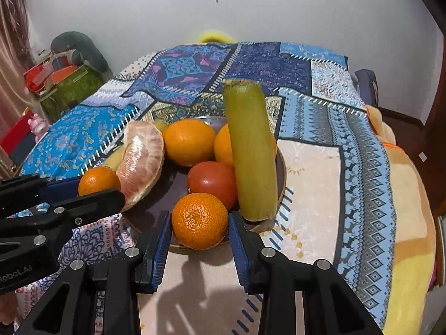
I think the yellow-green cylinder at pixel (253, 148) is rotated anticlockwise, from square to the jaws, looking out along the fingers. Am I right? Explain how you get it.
Ends: upper (239, 77); lower (261, 220)
Axis, lower to upper (right, down, forward): [-0.16, -0.97, -0.19]
Fingers: [-0.13, -0.23, 0.96]
Result: yep

